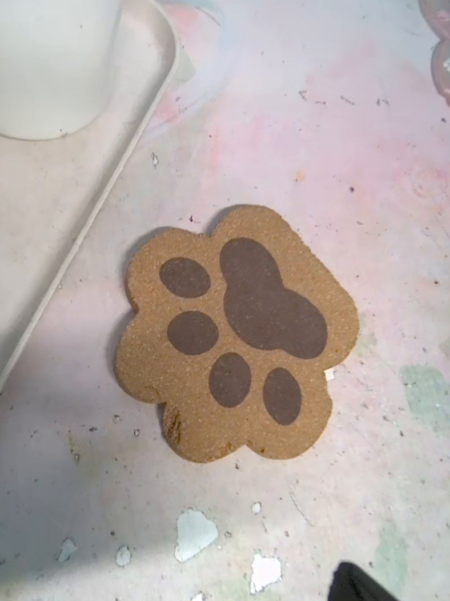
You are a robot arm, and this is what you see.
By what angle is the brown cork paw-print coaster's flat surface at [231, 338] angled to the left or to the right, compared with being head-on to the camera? 24 degrees to the right.
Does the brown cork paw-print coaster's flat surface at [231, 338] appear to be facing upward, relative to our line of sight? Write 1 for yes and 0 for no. 1
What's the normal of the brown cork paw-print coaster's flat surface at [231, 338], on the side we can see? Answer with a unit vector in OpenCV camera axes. (0.38, -0.33, -0.87)
